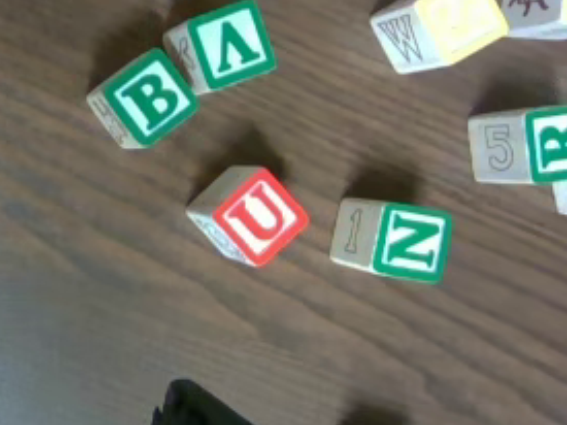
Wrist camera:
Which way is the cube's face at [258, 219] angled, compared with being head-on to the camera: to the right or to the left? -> Right
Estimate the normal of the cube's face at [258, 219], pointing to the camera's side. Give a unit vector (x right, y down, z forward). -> x=0.43, y=0.08, z=-0.90
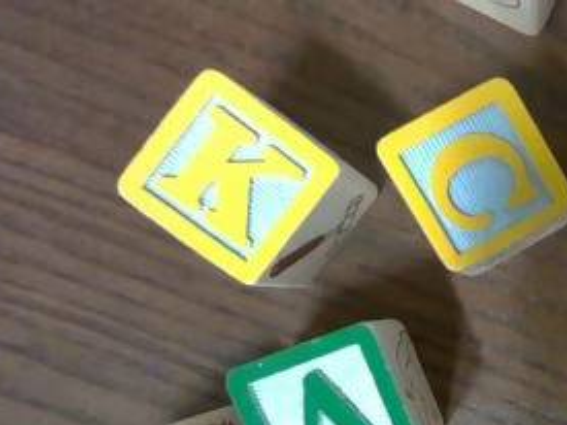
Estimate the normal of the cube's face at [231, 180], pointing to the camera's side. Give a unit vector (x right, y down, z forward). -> x=-0.36, y=-0.09, z=-0.93
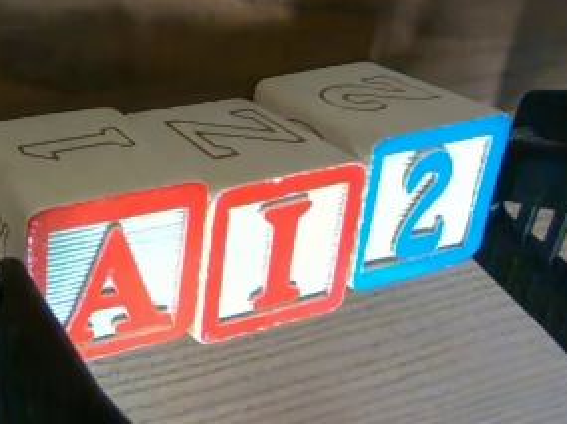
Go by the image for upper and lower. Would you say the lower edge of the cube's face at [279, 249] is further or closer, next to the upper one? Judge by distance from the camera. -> Further
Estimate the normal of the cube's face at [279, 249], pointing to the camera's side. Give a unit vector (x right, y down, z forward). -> x=0.61, y=0.48, z=-0.63
